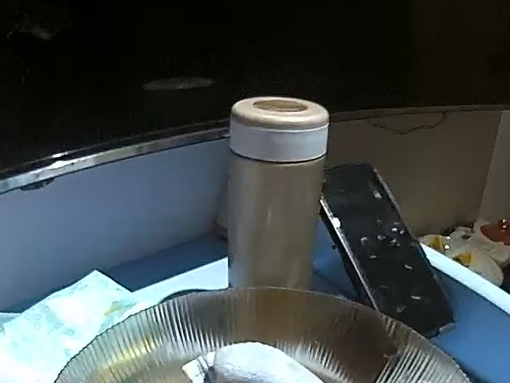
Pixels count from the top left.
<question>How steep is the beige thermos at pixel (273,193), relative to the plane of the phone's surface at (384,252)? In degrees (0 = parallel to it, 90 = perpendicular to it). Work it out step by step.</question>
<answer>Ends: upper (278,96); lower (269,290)
Axis, lower to upper (right, down, forward): (0.02, -0.90, -0.44)
Other normal: (0.32, -0.58, -0.75)
Result: 59°</answer>
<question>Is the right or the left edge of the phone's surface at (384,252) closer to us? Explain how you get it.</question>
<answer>Normal (right, down, forward): (0.32, -0.58, -0.75)
Result: left</answer>
